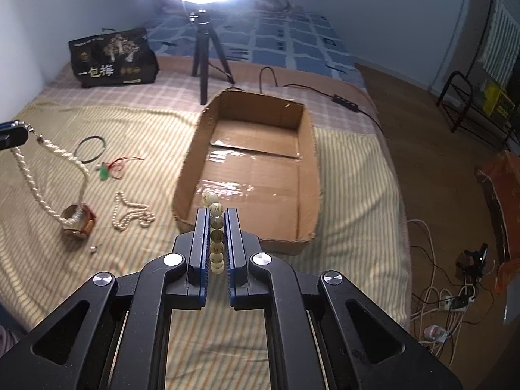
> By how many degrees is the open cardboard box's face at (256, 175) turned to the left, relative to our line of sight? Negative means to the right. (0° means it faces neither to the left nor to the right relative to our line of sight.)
-9
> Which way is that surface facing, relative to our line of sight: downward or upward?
upward
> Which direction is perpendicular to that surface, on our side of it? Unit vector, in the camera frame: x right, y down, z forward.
x=0.15, y=-0.52, z=-0.84
